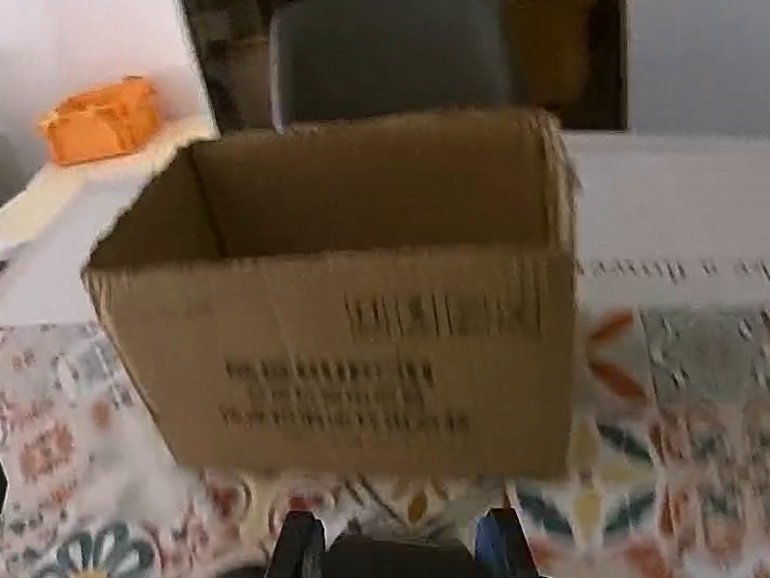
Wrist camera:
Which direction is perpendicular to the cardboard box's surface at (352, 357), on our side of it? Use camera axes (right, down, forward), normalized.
(-0.20, 0.61, -0.76)
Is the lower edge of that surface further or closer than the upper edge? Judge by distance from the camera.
Further
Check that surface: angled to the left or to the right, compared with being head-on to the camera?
Left
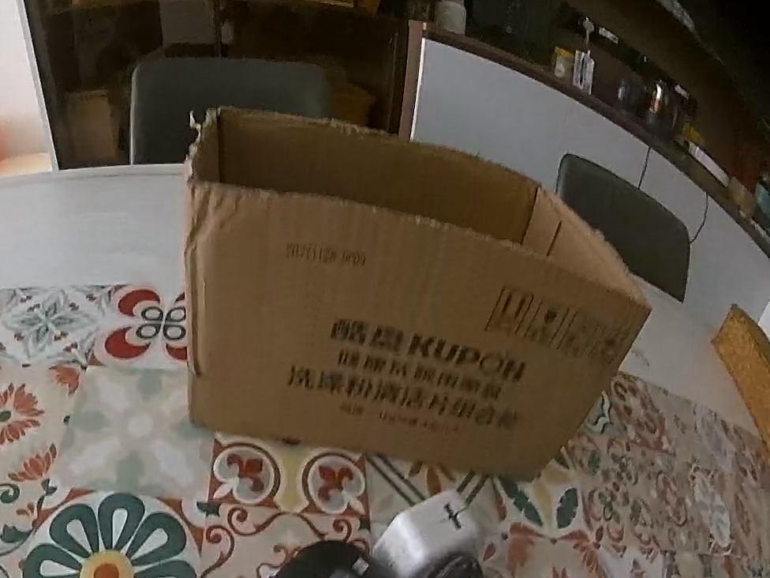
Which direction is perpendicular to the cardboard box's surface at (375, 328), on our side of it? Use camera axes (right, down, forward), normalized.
(0.13, 0.57, -0.81)
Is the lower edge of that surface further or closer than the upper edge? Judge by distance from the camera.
Further
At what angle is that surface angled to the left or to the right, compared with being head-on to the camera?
7 deg right
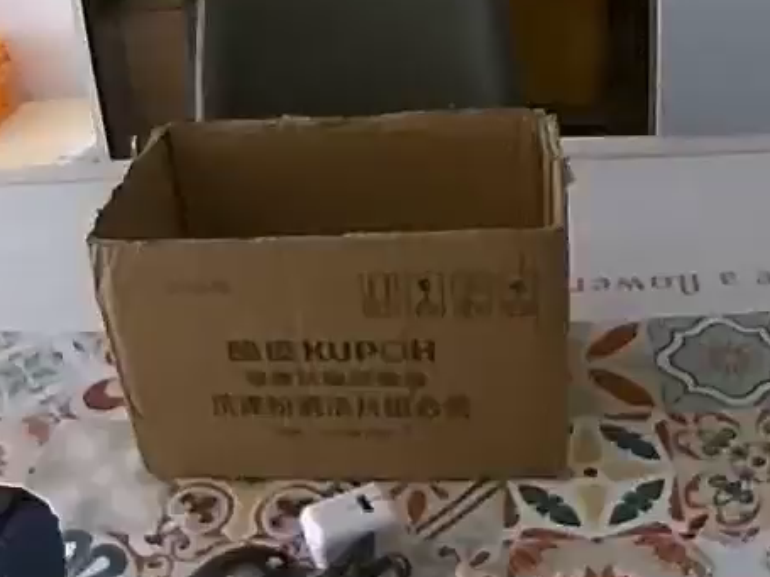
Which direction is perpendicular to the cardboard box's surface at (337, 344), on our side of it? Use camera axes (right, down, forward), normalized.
(-0.13, 0.54, -0.83)
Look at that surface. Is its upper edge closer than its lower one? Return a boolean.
True
